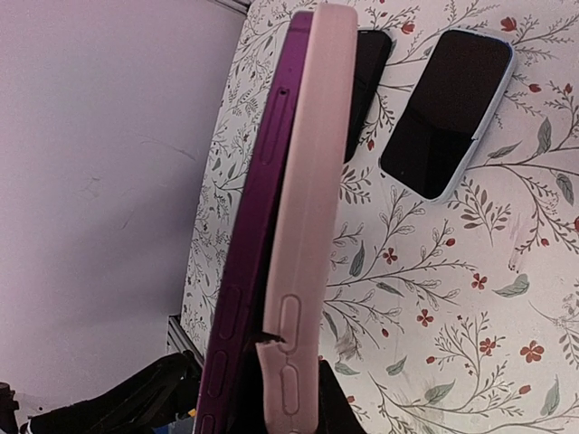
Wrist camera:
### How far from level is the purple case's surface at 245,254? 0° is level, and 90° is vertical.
35°

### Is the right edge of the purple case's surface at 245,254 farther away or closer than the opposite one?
closer

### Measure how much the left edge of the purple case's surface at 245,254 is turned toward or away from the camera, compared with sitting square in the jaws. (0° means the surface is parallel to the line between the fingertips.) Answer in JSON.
{"direction": "away", "degrees": 13}

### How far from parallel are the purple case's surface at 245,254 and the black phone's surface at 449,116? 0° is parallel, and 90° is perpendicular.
35°

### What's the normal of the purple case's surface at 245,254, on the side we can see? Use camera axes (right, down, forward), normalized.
x=-0.24, y=-0.16, z=-0.96

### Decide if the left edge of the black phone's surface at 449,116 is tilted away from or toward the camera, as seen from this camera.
away

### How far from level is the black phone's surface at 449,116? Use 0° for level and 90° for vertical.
1°

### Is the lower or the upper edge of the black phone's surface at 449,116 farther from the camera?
the upper edge

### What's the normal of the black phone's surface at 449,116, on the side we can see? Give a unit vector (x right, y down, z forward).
x=-0.76, y=-0.11, z=-0.64

